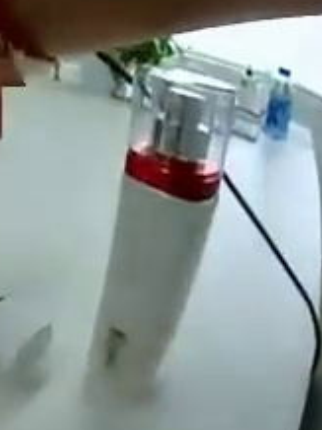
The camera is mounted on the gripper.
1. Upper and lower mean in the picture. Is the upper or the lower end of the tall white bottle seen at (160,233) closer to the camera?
The upper end.
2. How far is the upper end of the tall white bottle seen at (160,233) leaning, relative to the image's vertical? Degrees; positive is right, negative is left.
13
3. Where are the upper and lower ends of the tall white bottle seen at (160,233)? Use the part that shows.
(186,71) and (111,391)
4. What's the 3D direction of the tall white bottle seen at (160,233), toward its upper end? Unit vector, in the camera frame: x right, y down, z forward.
x=0.24, y=-0.92, z=-0.32
